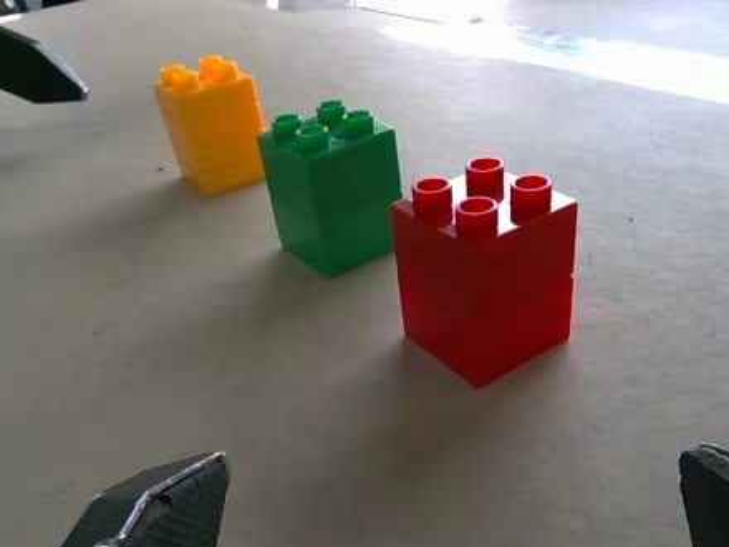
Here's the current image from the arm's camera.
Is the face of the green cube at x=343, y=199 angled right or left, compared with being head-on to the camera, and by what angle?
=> Right by 31 deg.
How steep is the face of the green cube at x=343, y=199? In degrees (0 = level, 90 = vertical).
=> 88 deg.
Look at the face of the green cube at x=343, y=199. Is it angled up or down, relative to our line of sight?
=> Down.
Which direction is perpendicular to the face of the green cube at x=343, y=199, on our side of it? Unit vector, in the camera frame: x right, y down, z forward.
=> (0.53, 0.34, -0.78)
